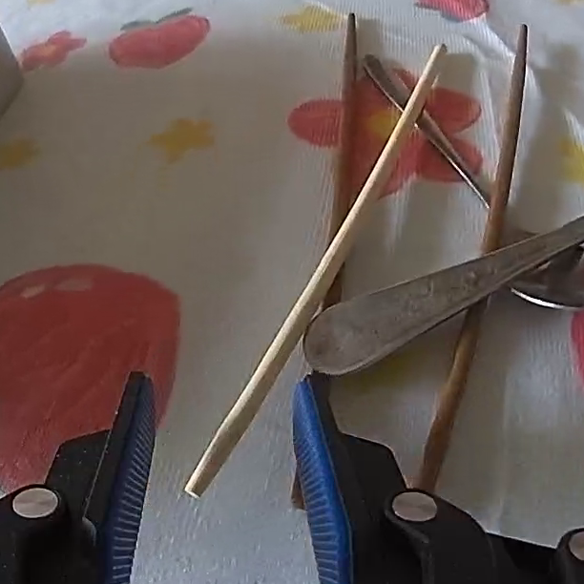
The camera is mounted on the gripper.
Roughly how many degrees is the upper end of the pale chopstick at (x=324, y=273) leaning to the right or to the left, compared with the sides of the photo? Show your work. Ends: upper (x=445, y=46); lower (x=191, y=495)
Result: 29° right.
